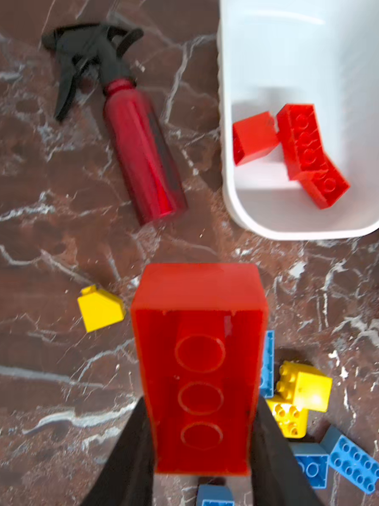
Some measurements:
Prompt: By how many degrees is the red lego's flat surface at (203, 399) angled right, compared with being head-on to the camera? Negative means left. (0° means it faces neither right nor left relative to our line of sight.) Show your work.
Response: Normal (right, down, forward): [-0.08, 0.43, -0.90]
Result: -3

